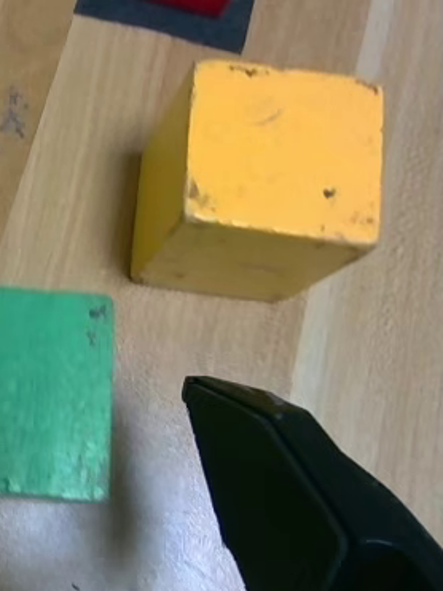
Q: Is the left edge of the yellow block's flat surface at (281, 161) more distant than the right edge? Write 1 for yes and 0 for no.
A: 0
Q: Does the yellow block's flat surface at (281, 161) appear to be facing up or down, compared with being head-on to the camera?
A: up
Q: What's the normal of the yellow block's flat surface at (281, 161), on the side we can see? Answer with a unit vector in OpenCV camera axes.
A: x=0.38, y=-0.32, z=-0.87
